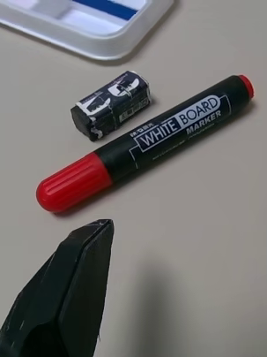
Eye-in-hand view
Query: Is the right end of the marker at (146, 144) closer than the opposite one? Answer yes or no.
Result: no
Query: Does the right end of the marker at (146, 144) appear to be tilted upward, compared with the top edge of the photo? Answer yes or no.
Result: yes
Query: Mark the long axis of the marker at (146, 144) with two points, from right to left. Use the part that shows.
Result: (251, 84) and (40, 204)
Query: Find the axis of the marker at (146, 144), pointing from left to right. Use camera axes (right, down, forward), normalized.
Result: [0.84, -0.51, 0.18]
